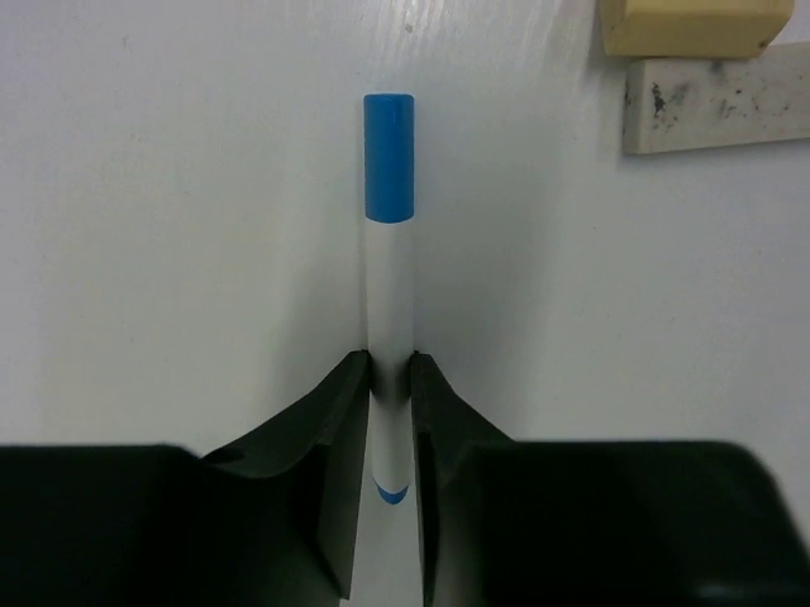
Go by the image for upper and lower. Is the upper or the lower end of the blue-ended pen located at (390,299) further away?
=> Lower.
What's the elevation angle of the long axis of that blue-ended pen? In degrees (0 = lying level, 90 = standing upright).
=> 2°.
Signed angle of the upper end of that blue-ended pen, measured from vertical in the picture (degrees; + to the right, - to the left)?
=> -1
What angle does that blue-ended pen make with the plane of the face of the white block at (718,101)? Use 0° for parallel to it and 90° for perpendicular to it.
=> 1°.
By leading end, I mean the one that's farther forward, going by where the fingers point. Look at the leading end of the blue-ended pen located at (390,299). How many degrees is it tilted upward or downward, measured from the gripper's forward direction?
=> 64° up.
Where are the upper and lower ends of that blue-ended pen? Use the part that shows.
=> (387,94) and (393,503)
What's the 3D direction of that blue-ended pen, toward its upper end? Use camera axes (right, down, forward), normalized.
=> [0.00, -0.91, -0.41]
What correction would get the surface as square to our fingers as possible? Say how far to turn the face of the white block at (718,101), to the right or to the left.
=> Turn it 3° right.
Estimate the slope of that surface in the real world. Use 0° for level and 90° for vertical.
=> 3°.
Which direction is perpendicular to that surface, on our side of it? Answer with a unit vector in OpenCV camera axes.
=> [-0.04, 0.43, -0.90]
